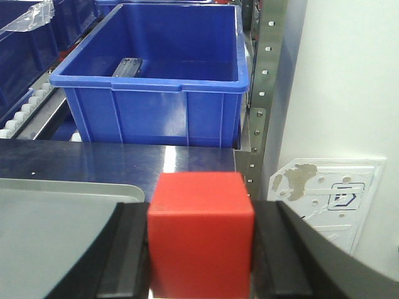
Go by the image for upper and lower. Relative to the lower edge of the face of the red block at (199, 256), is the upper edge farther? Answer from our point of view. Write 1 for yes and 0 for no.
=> 0
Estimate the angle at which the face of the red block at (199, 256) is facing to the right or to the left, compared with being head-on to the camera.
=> 7 degrees right
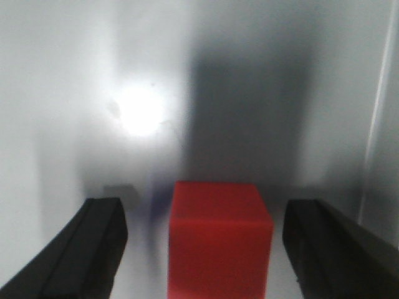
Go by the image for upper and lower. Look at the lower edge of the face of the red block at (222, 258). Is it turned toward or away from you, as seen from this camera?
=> away
